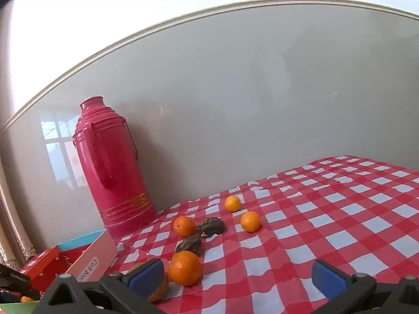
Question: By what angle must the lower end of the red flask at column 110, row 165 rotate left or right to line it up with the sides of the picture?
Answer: Turn it left by 18 degrees

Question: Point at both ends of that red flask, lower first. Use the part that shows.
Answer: column 135, row 232 and column 92, row 97

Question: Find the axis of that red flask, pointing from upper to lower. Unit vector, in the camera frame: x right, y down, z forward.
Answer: (0.28, 0.96, 0.08)

